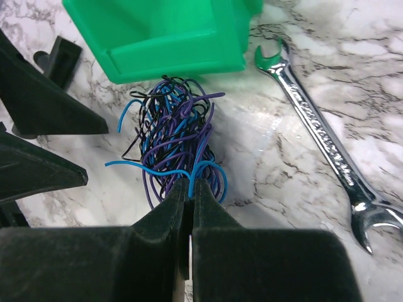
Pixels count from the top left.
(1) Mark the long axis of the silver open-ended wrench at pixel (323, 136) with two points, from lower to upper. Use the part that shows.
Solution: (395, 246) and (262, 43)
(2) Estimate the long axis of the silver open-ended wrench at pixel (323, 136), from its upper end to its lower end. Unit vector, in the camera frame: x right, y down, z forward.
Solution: [0.38, 0.86, -0.34]
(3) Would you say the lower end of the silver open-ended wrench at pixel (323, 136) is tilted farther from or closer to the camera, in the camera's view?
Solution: Closer
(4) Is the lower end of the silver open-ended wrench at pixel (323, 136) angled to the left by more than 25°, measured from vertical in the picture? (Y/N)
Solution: N
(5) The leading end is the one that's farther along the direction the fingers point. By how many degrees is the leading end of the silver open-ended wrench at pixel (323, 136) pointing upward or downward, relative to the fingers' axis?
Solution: Up by 19°
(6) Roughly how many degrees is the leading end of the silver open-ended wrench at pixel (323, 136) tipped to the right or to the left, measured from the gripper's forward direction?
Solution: Left by 23°
